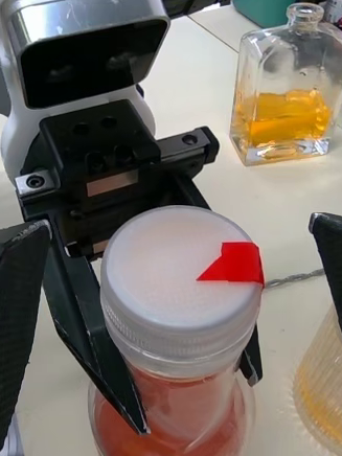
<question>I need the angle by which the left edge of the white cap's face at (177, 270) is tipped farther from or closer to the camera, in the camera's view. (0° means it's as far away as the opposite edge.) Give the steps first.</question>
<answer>Normal (right, down, forward): (0.04, -0.67, -0.74)
Result: Closer by 3 deg</answer>
